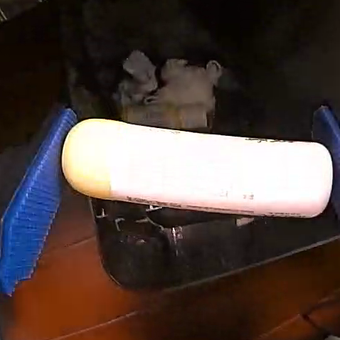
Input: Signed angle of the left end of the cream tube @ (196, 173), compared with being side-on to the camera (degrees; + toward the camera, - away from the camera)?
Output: -5
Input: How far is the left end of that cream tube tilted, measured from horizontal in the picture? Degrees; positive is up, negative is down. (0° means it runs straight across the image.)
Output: 7
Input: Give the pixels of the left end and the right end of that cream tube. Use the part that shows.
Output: (62, 151) and (331, 183)
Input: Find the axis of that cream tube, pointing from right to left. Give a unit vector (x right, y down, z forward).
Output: (-0.98, -0.13, 0.14)
